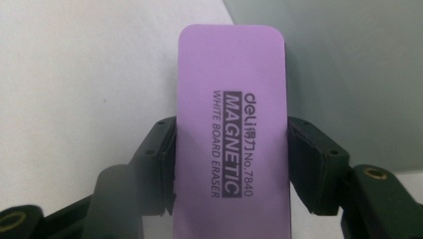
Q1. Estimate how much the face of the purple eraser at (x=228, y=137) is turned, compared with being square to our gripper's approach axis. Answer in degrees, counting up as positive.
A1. 22

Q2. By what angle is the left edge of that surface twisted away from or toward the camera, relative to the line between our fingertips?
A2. 1 deg away from the camera

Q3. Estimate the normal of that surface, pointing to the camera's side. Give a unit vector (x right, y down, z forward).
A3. [-0.01, -0.07, -1.00]

